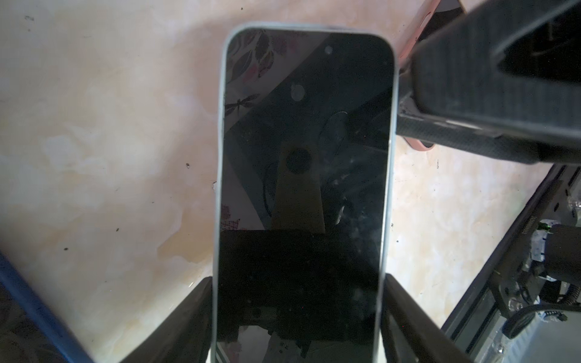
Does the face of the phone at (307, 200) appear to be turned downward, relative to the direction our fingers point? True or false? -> False.
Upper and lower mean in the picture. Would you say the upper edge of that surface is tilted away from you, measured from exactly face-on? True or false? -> False.
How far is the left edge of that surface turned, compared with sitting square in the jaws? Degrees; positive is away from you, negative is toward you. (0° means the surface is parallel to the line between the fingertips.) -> 0
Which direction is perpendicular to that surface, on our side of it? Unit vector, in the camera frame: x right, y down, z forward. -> x=-0.01, y=0.07, z=-1.00
